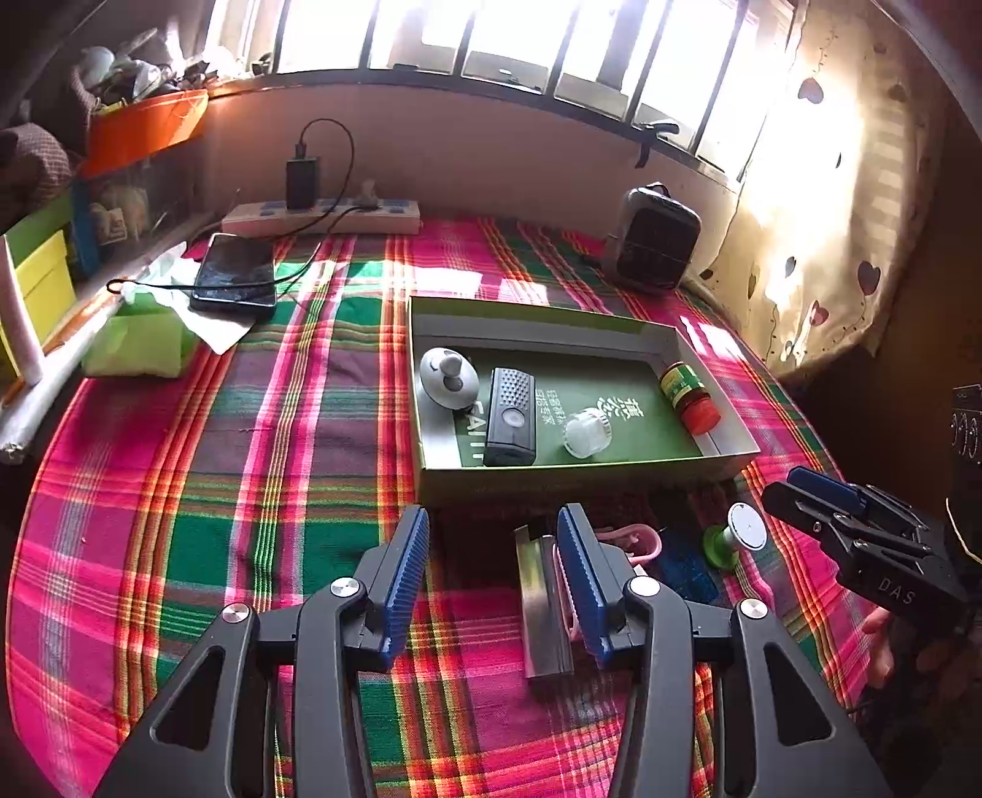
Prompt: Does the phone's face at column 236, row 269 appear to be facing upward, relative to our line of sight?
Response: yes

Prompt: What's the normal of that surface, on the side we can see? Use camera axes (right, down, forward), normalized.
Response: x=0.48, y=-0.74, z=-0.46

